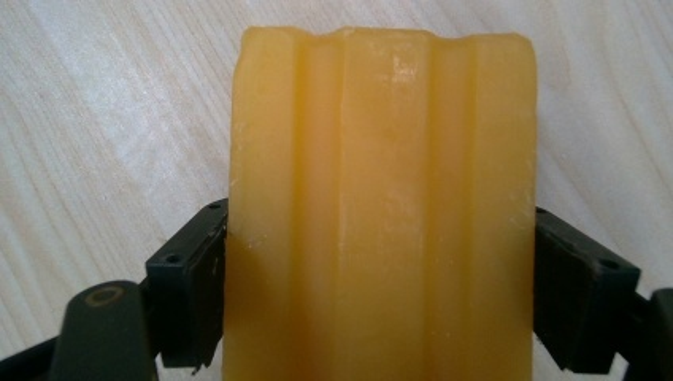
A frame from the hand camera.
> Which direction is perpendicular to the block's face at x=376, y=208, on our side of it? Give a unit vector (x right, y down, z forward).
x=-0.01, y=-0.02, z=-1.00
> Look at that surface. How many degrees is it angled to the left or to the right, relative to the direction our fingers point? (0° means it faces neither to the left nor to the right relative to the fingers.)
1 degree left
